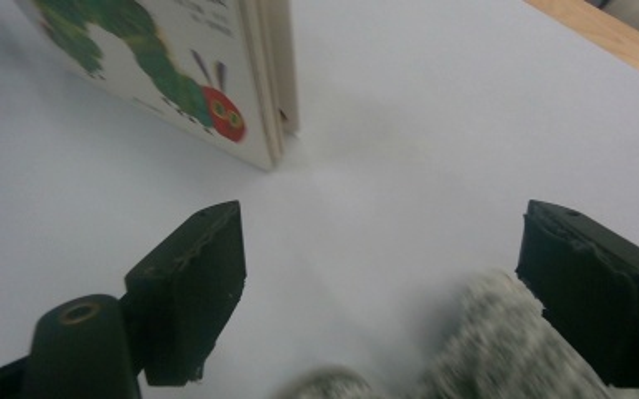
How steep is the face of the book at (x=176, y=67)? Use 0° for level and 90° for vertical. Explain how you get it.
Normal (right, down, forward): (-0.50, 0.73, -0.46)
Up: (0.00, -0.47, -0.88)
Result: 86 deg

